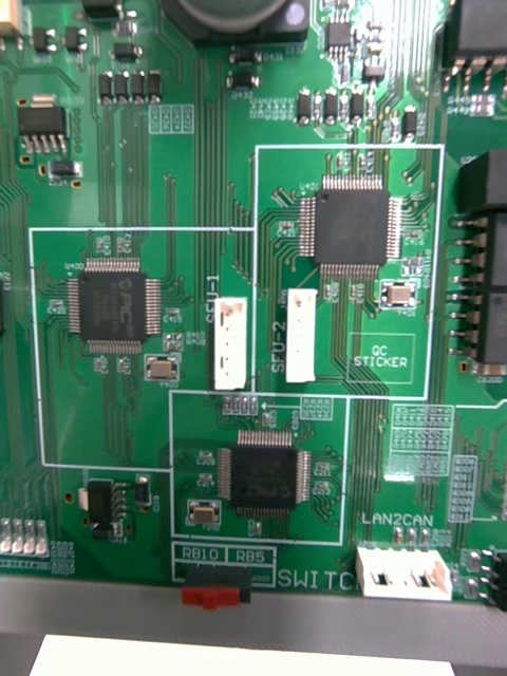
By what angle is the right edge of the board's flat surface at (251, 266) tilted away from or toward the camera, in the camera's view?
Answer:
Toward by 4 degrees.
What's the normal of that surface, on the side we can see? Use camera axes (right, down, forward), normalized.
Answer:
[-0.06, 0.14, -0.99]
